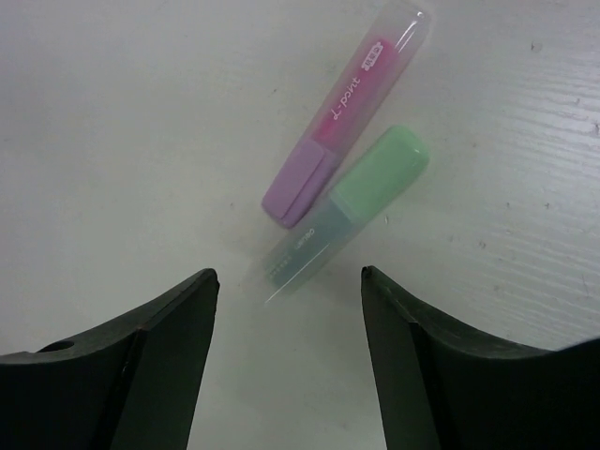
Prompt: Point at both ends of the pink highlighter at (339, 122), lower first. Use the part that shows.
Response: (275, 220) and (415, 6)

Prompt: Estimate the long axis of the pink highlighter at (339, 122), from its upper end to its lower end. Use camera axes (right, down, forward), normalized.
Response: [-0.55, 0.82, 0.17]

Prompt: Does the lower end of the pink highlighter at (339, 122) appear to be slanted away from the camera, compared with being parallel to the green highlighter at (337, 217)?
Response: Nope.

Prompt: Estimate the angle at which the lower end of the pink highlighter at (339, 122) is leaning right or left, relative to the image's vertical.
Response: 33° left.

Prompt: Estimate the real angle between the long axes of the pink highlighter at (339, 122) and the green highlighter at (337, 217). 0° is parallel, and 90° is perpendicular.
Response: 19°.

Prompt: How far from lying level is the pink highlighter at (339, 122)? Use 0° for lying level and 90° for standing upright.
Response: 5°.

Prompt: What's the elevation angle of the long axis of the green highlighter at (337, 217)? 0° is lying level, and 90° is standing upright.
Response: 8°.

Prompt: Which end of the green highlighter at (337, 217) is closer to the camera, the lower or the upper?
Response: Upper.

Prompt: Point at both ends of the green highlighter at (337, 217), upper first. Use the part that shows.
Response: (417, 137) and (261, 294)

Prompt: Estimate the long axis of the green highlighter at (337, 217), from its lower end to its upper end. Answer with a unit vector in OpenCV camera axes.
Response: [0.61, -0.65, -0.45]

